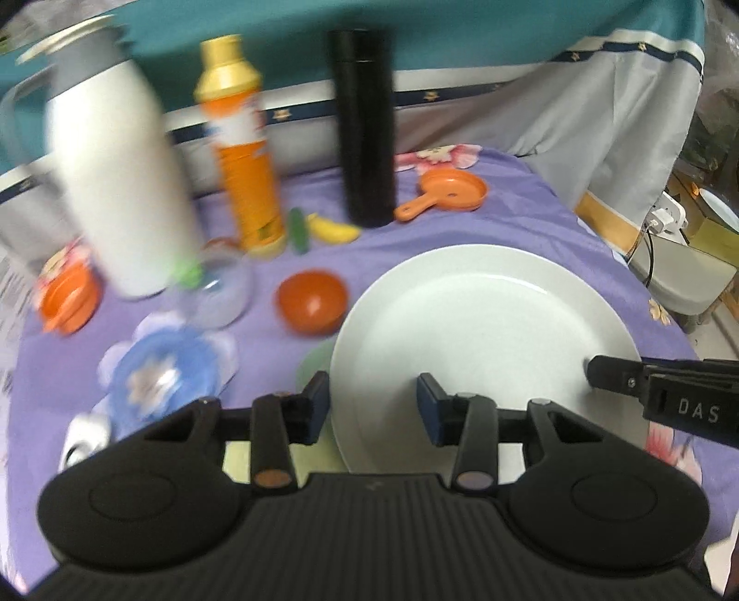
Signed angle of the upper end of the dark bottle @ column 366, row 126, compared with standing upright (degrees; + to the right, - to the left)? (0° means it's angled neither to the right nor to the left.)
-2
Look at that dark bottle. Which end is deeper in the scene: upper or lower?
Lower.
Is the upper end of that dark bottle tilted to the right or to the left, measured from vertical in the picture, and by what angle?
Left by 4 deg.
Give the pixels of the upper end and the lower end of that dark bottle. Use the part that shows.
column 359, row 28 and column 373, row 227
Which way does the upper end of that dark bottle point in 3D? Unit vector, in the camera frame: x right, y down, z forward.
x=-0.06, y=-0.67, z=-0.74
